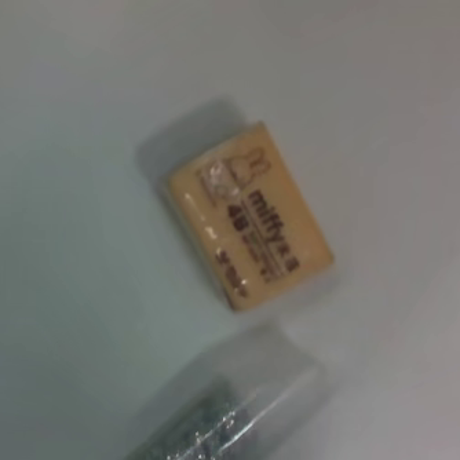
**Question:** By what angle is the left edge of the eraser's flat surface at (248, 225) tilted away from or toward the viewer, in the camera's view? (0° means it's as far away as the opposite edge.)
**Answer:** 13° toward the viewer

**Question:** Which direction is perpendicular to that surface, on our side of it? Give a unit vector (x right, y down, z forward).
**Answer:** (0.21, -0.02, -0.98)

